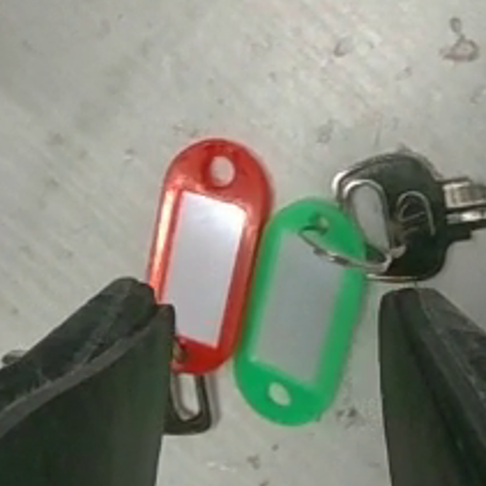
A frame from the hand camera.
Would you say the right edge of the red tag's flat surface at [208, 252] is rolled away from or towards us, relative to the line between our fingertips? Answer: Towards.
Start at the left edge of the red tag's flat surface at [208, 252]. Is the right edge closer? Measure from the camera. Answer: Yep.
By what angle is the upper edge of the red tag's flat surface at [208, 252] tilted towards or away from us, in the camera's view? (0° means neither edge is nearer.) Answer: Towards by 13 deg.
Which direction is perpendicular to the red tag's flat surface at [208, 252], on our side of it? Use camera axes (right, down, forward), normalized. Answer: (-0.36, 0.20, -0.91)
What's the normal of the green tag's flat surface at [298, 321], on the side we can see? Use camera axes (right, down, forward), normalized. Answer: (-0.36, 0.28, -0.89)
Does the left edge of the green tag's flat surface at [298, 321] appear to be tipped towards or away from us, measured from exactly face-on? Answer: Away.
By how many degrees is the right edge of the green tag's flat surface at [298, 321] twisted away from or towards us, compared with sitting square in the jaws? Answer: Towards by 19 deg.
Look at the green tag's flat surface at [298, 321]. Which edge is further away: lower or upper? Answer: Lower.
